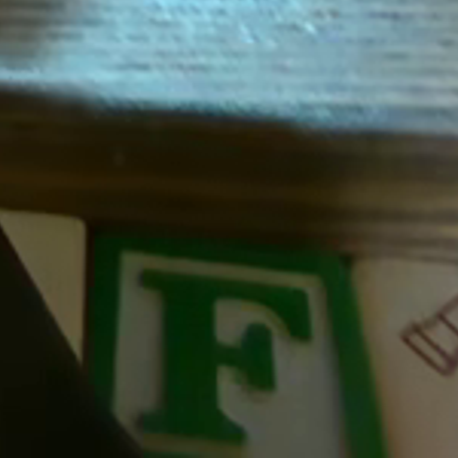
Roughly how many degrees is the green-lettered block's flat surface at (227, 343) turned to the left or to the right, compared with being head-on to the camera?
right by 12°

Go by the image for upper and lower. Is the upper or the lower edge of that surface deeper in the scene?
upper

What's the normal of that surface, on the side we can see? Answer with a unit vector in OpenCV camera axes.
(0.17, -0.62, -0.76)

